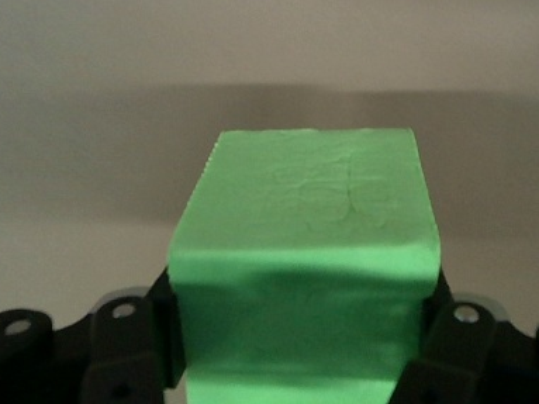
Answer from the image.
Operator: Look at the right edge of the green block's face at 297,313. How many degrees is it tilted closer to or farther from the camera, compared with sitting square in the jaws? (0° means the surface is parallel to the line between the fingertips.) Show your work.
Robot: Normal (right, down, forward): x=-0.13, y=0.50, z=-0.85
Line between the fingertips: x=0.99, y=0.00, z=-0.14
Result: 0°
